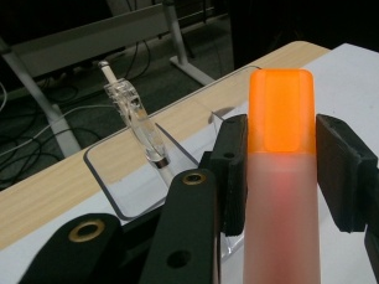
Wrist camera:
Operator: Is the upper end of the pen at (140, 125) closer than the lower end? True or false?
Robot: true
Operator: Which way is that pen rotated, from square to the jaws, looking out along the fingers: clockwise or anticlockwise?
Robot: anticlockwise
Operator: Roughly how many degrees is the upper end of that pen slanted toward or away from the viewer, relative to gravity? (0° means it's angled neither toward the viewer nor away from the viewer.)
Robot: away by 26 degrees
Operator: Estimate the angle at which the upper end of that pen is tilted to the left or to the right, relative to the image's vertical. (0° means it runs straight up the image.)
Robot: left by 30 degrees
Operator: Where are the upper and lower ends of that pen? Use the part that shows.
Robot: (103, 61) and (173, 182)
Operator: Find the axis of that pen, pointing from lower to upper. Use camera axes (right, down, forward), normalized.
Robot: [-0.43, -0.85, -0.29]
